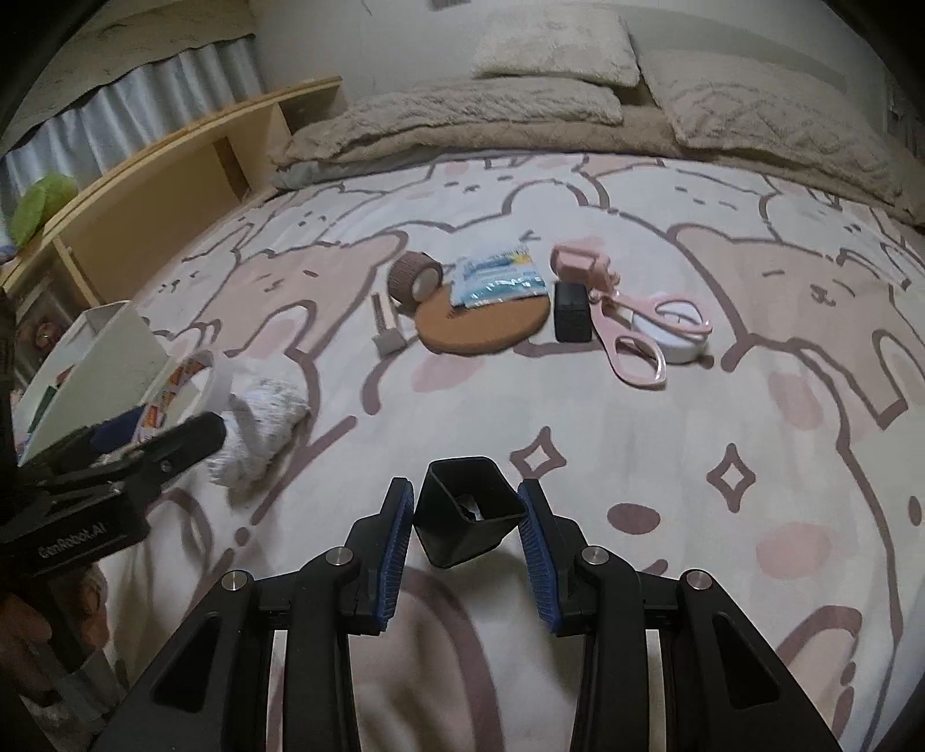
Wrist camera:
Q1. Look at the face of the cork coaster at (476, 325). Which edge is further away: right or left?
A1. left

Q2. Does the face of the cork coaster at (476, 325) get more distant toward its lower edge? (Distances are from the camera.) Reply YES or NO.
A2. NO

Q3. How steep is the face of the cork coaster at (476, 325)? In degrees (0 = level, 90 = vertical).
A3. 1°

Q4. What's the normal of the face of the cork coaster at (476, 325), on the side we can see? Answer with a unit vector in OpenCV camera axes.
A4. [-0.22, -0.68, -0.70]

